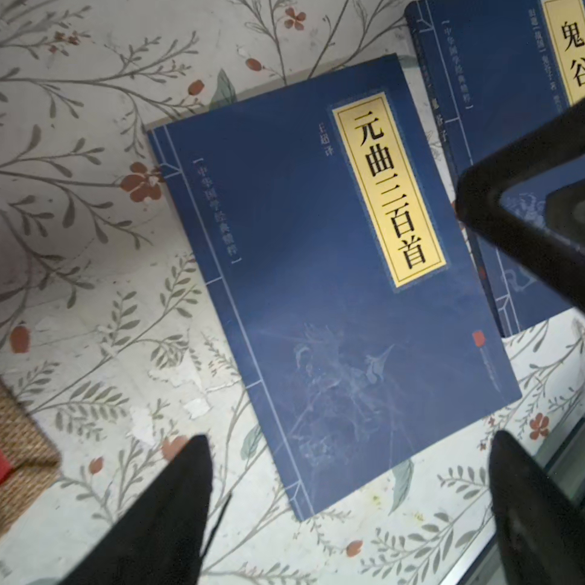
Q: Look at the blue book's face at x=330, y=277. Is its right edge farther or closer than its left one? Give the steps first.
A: Normal (right, down, forward): [0.14, 0.09, -0.99]
Result: Farther.
